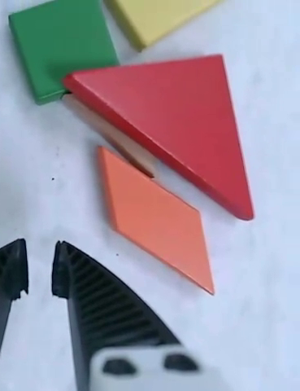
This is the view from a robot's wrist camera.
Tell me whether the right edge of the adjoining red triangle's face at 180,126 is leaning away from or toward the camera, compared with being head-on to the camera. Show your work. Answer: Normal (right, down, forward): x=0.50, y=-0.02, z=-0.86
Result: Away
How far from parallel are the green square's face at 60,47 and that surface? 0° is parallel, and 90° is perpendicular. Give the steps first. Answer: Normal (right, down, forward): x=0.33, y=0.00, z=-0.94
Other normal: x=0.50, y=-0.02, z=-0.86
Result: 11 degrees
